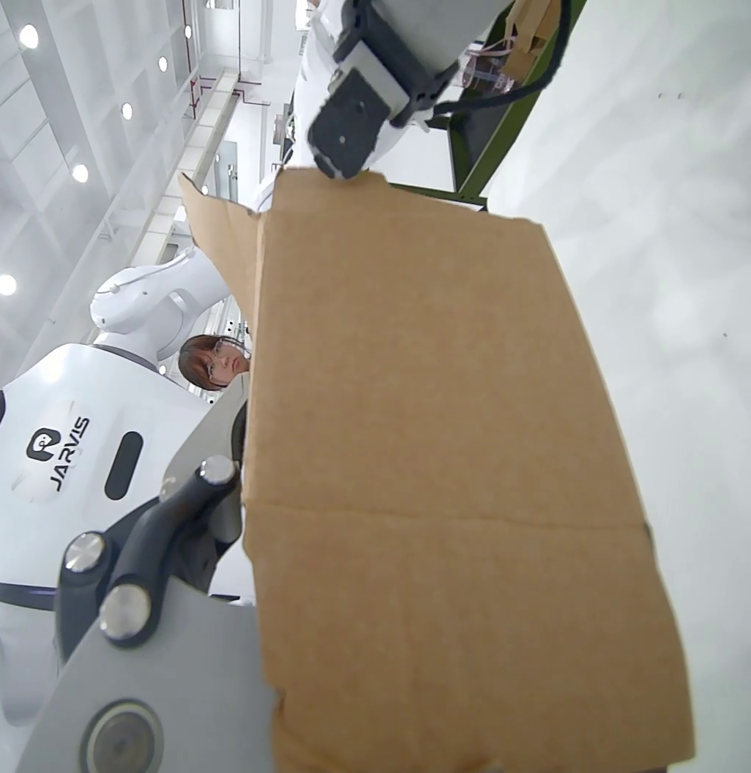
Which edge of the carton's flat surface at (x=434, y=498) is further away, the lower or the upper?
upper
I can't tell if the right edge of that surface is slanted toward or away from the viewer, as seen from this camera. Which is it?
away
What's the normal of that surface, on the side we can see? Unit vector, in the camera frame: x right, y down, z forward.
(0.24, -0.46, -0.86)
